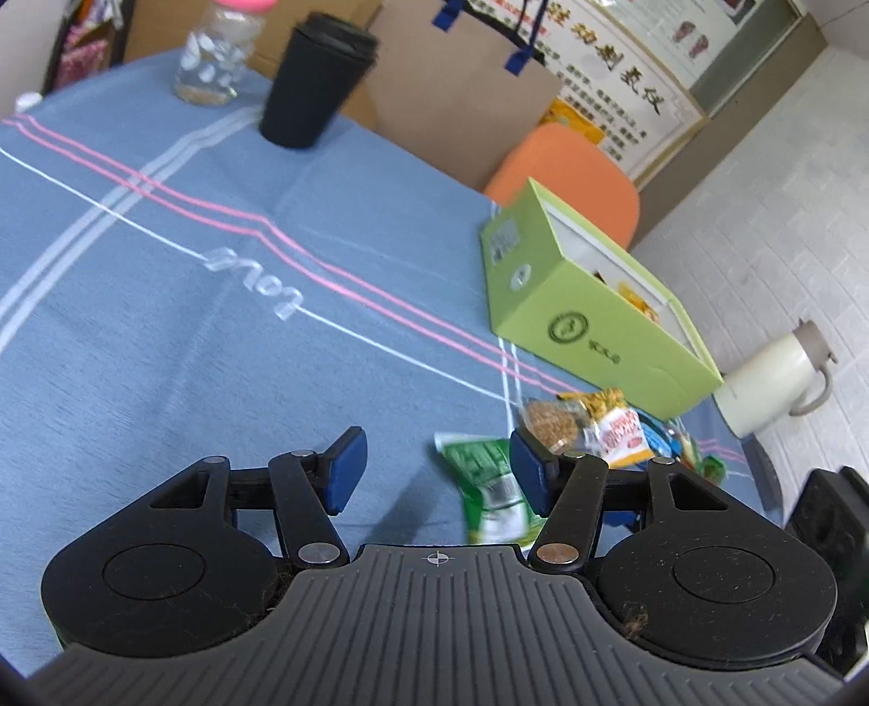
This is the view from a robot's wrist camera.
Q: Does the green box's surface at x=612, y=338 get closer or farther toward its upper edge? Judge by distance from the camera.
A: closer
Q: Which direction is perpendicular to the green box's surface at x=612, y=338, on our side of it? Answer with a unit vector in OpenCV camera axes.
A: (-0.02, 0.71, -0.70)
